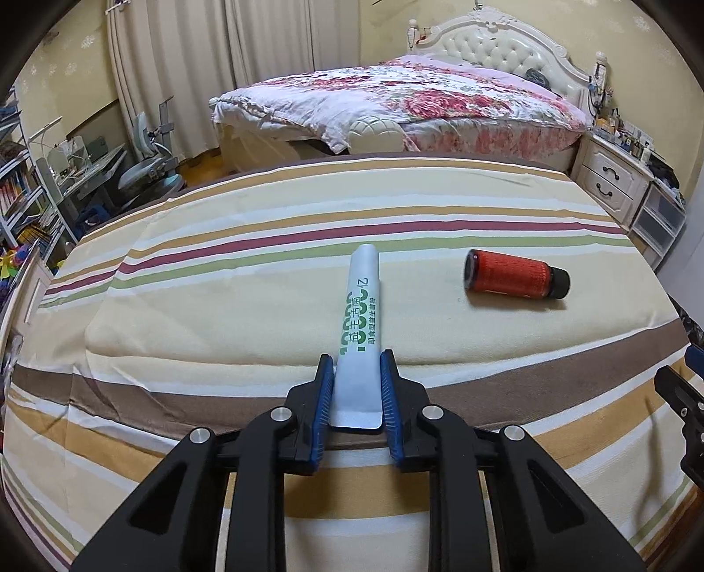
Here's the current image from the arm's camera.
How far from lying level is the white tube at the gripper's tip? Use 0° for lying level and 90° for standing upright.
3°
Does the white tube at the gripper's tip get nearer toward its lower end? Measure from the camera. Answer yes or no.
yes
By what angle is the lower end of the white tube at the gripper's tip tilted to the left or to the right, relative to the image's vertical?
to the left by 3°
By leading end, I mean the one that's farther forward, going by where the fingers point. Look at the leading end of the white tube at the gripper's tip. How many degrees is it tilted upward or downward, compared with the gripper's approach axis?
upward by 40°
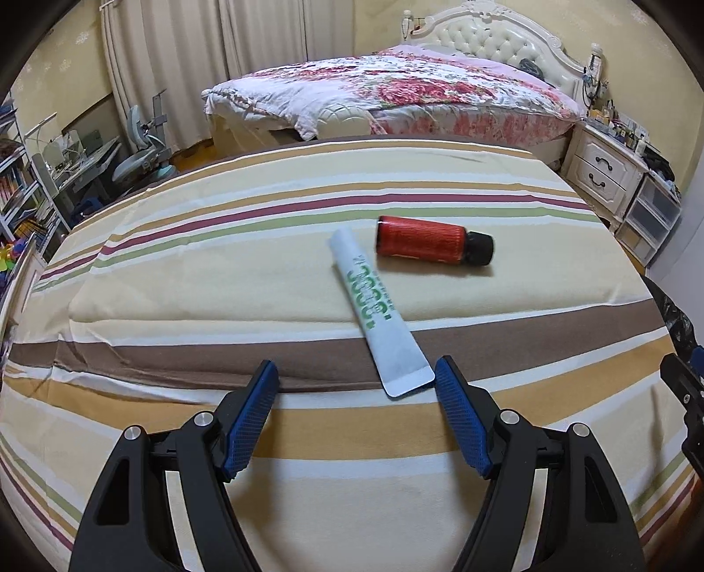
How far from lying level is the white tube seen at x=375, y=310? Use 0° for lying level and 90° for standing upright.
6°
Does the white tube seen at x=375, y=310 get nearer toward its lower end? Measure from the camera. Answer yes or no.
yes
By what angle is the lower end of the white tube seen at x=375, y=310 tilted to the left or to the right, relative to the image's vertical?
to the right by 26°
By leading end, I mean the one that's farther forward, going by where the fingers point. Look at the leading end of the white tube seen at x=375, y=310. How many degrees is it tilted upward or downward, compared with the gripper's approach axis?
upward by 44°
